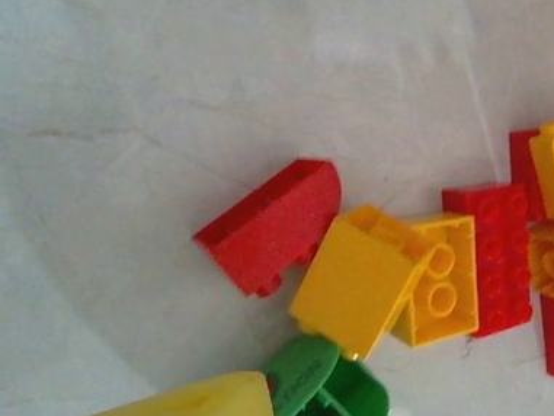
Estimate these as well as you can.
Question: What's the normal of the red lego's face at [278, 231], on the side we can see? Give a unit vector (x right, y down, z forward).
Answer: x=0.27, y=0.10, z=-0.96

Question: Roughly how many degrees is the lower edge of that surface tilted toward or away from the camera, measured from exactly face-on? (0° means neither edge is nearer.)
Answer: away from the camera by 8°

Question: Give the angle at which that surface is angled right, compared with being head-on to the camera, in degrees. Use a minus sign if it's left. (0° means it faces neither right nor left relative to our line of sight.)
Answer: 16

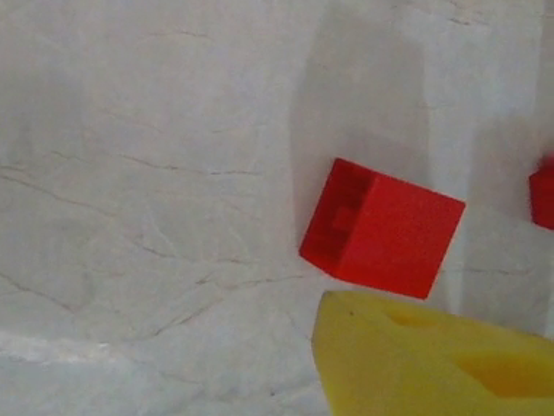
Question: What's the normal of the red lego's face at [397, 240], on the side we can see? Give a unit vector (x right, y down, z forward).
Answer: x=0.58, y=0.34, z=-0.74

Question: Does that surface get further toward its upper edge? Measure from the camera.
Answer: no

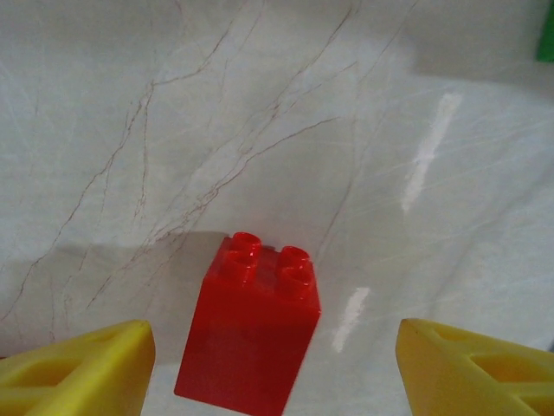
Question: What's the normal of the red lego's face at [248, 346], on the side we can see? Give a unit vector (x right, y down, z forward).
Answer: x=-0.04, y=0.25, z=-0.97

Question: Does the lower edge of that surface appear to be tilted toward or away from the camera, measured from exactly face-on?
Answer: away from the camera

